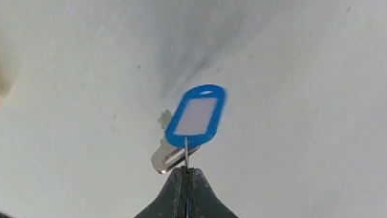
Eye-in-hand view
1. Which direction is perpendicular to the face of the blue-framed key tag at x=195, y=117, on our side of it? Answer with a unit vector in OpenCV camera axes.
[-0.10, -0.83, -0.54]
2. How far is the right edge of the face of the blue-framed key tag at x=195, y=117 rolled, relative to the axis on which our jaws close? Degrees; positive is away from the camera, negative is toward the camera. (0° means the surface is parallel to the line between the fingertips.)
-6
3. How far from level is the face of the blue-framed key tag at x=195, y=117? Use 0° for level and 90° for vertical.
84°
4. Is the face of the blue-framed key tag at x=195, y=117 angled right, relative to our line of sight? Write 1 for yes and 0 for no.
0
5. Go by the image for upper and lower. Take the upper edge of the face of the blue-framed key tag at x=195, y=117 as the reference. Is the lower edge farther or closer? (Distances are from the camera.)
closer
